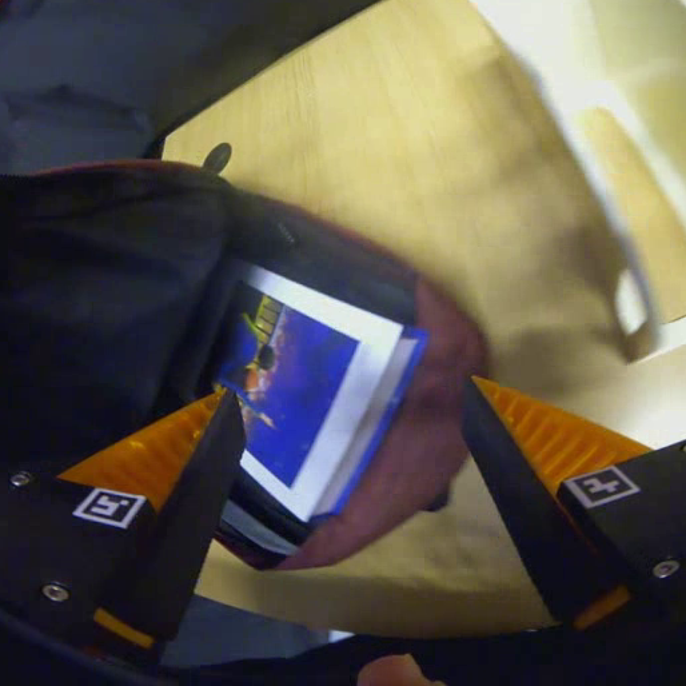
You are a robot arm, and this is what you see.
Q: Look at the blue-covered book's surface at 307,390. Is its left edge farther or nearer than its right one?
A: Farther.
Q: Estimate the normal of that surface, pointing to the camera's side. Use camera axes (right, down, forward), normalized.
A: x=-0.58, y=-0.06, z=-0.81
